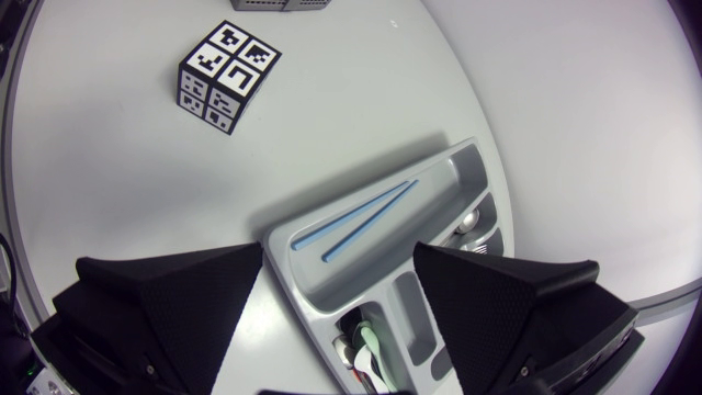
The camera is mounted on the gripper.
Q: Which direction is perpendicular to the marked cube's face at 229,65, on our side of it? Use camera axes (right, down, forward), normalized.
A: (0.60, -0.15, -0.79)
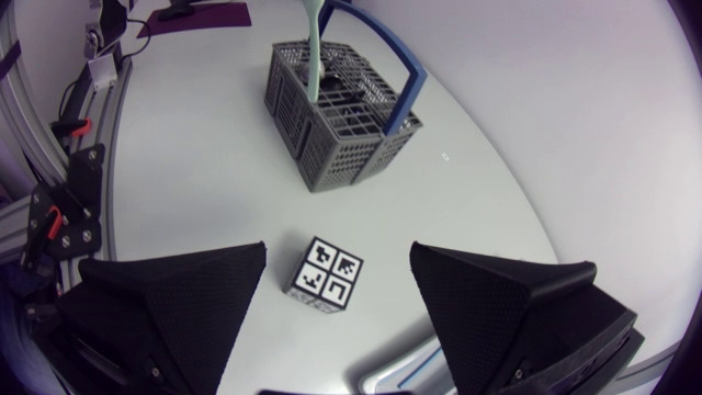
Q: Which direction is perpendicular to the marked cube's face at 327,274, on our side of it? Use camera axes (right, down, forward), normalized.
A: (0.36, -0.48, -0.80)
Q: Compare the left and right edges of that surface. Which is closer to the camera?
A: Left.
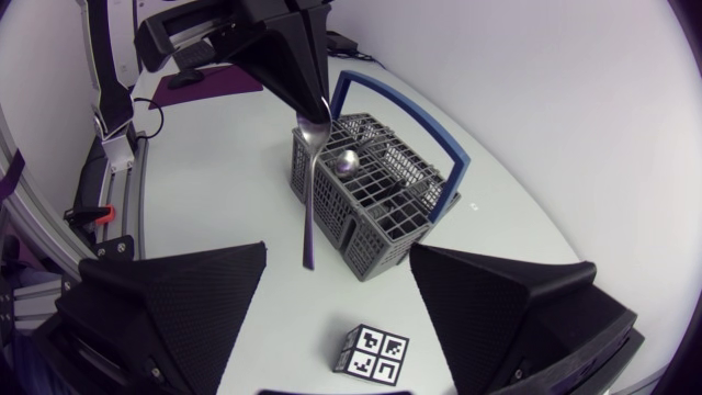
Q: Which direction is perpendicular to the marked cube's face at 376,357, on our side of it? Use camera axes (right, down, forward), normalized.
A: (0.21, -0.64, -0.74)
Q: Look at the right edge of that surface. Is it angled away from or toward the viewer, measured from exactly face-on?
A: Away.
